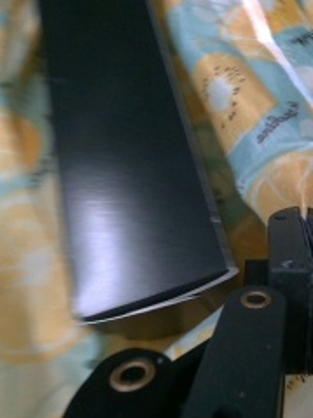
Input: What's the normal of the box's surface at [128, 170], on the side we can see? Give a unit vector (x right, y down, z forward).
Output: x=-0.28, y=-0.40, z=-0.88
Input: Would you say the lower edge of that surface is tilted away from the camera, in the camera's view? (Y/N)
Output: N
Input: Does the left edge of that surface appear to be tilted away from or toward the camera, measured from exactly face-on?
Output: away
